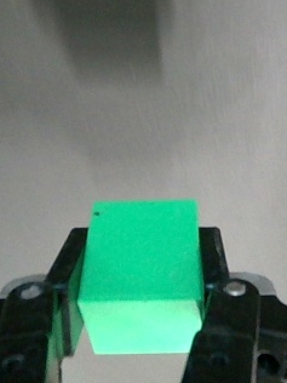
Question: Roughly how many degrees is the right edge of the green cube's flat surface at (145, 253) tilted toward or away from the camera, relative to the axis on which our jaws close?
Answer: 0°.

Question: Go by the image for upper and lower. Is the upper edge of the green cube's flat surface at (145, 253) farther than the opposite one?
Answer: Yes.

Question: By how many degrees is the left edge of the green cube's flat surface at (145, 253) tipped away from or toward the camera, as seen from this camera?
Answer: Away by 5°.

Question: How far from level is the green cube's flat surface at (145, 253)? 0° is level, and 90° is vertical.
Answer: 88°.

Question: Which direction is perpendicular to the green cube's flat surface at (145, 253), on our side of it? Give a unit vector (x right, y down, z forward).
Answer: (-0.07, -0.68, -0.73)

